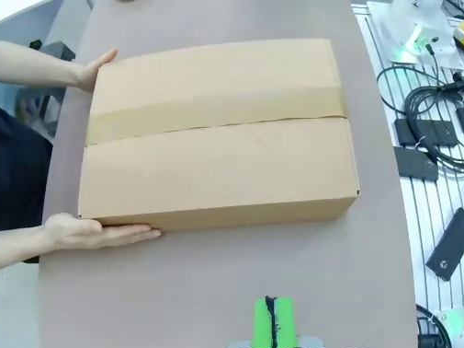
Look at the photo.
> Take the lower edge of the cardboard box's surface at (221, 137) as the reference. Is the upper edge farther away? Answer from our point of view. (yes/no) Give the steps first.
Normal (right, down, forward): x=-0.10, y=-0.35, z=-0.93
Result: yes
